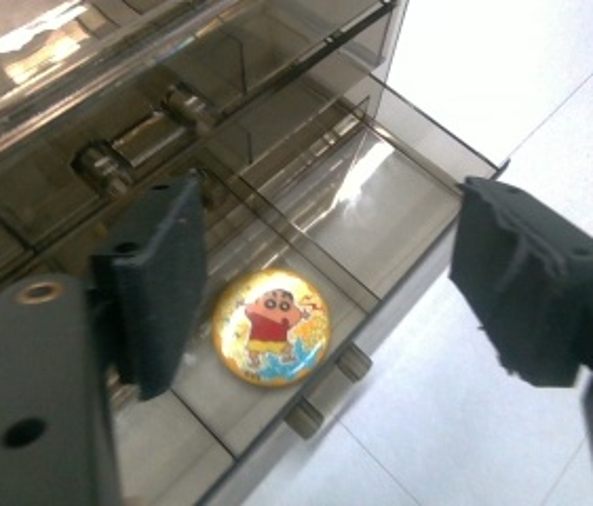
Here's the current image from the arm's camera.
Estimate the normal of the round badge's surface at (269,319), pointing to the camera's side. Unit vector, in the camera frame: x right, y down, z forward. [0.03, -0.46, -0.89]
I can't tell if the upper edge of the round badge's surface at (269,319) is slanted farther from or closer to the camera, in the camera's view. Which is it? farther
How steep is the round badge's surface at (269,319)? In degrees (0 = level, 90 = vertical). 3 degrees
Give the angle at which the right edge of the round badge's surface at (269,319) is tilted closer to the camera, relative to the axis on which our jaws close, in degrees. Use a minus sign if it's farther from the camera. -2
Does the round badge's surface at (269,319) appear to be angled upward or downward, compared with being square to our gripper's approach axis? up
